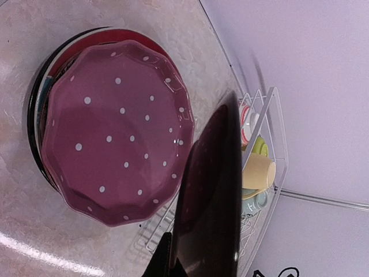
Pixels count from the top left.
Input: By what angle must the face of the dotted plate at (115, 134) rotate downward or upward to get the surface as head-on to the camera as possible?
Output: Turn it up by 4 deg.
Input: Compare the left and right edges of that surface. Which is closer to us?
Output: Left.
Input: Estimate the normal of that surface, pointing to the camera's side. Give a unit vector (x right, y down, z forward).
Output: (0.77, 0.08, -0.63)
